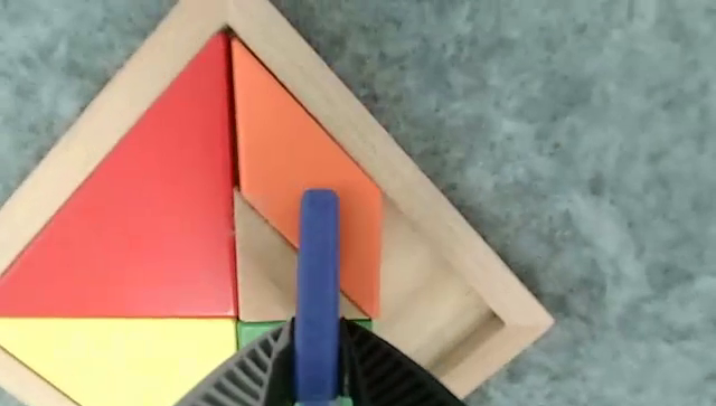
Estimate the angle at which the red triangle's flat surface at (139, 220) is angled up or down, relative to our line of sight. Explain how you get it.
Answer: Normal (right, down, forward): (0.01, 0.18, -0.98)
Result: Down by 14°.
